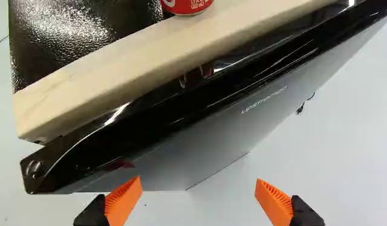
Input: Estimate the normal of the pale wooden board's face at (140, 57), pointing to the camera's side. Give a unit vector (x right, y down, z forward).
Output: [-0.07, -0.48, -0.87]
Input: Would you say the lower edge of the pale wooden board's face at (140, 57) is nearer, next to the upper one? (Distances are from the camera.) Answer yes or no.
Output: yes
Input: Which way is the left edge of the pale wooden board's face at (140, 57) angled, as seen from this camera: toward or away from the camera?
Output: away
